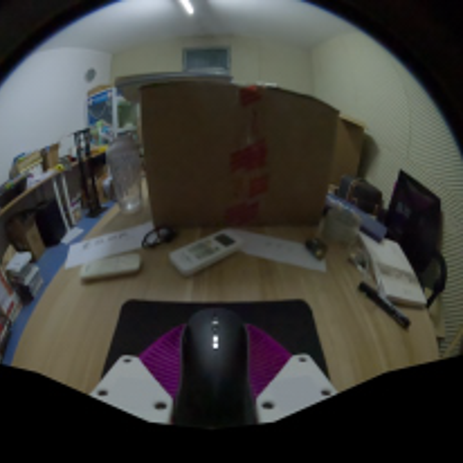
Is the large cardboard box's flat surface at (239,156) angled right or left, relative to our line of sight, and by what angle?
right by 13 degrees
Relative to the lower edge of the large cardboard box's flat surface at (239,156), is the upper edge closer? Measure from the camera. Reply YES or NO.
YES
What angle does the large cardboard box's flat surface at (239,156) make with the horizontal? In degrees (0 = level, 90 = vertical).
89 degrees
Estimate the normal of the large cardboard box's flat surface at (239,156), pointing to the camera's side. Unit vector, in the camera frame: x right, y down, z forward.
[0.18, 0.53, -0.83]
